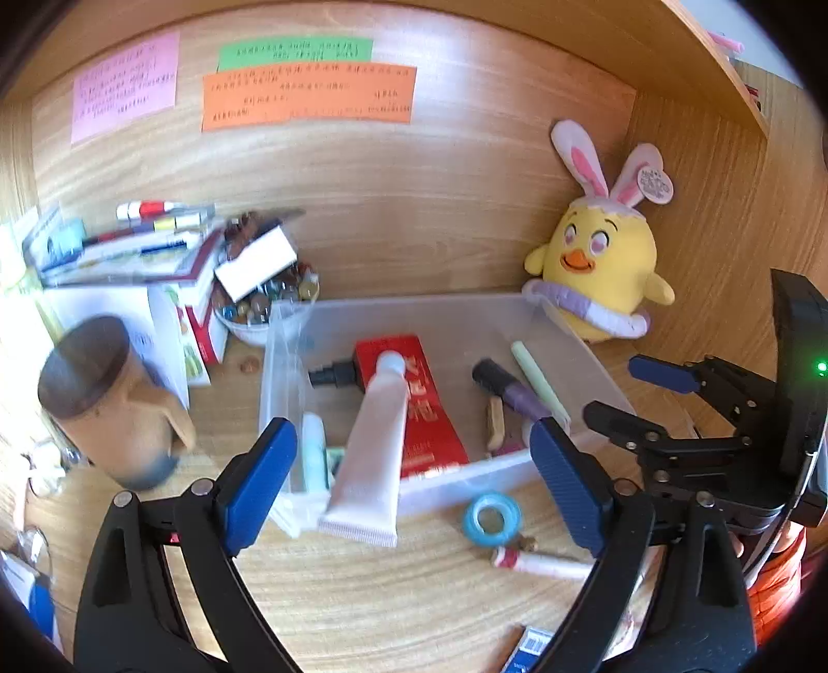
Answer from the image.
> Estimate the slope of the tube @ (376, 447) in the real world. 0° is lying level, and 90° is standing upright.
13°
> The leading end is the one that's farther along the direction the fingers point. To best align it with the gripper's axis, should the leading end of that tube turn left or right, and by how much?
turn it 4° left
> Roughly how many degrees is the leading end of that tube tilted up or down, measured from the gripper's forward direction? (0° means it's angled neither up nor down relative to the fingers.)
13° up
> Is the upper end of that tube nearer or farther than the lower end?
farther
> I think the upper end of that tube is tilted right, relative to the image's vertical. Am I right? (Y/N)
Y
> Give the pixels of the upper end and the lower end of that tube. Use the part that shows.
(396, 352) and (357, 541)
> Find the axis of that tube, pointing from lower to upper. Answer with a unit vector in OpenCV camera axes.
[0.06, -0.47, 0.88]
